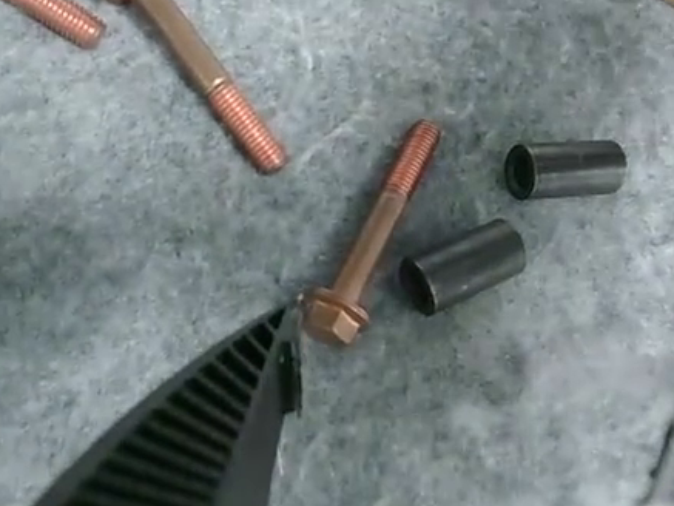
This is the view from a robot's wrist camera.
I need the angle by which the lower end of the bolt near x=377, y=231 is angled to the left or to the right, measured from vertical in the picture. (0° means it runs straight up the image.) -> 27° left.
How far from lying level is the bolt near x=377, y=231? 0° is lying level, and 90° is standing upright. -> 5°.
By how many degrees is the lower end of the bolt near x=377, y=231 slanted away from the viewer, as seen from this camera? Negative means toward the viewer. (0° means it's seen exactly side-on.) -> -27
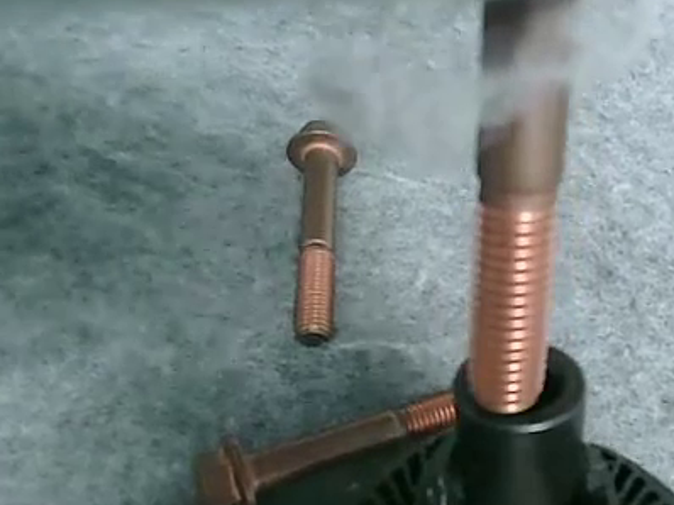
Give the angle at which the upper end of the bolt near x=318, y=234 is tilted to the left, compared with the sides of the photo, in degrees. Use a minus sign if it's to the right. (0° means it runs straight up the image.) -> -3
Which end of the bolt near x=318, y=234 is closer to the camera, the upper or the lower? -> Lower.
